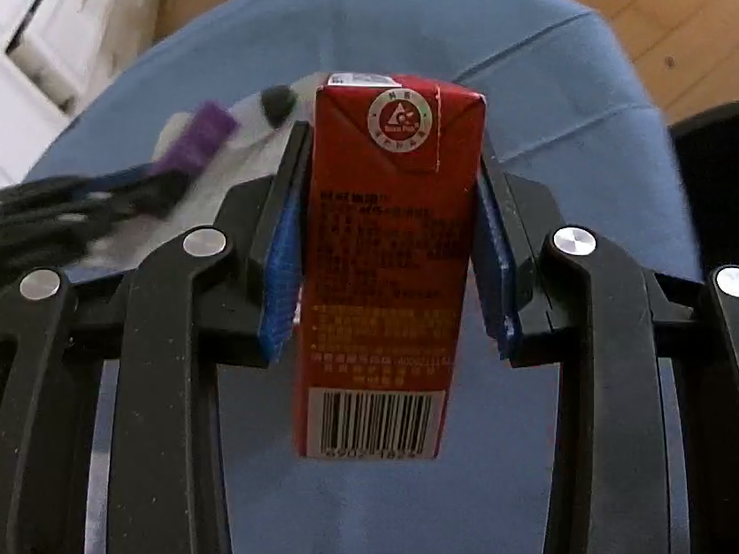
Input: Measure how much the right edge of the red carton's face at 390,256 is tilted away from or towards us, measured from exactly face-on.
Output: 3 degrees away
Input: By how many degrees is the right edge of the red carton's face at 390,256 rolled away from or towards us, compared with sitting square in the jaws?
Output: 1 degree away
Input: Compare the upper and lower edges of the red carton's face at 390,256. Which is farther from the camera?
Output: lower
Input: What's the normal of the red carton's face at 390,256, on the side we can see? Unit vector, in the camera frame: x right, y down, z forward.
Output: (0.01, 0.36, -0.93)
